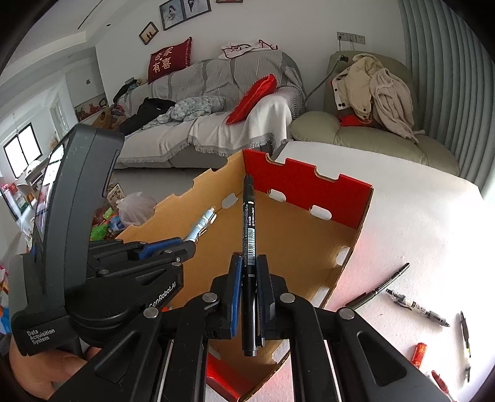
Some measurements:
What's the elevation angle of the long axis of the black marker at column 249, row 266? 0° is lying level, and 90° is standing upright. 11°
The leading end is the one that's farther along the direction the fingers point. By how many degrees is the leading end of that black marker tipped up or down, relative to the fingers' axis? 39° up
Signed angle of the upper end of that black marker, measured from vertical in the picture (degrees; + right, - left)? 0
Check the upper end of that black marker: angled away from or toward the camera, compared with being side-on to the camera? away from the camera
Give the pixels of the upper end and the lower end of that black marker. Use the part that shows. column 249, row 174 and column 249, row 356
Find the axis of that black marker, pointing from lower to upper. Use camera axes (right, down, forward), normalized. (0.01, -0.77, 0.64)
